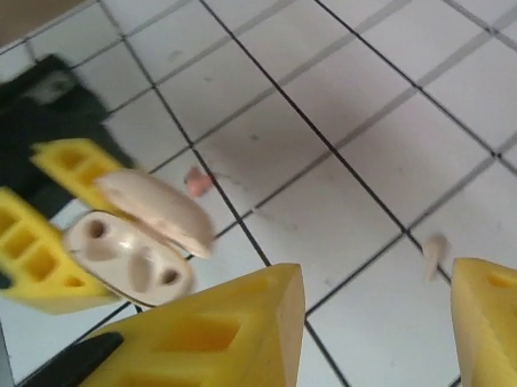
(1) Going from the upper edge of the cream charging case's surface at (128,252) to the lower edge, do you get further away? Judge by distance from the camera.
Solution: no
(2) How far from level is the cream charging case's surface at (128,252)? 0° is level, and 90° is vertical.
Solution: 19 deg
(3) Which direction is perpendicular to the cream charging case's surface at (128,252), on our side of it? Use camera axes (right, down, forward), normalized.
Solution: (-0.02, -0.37, -0.93)
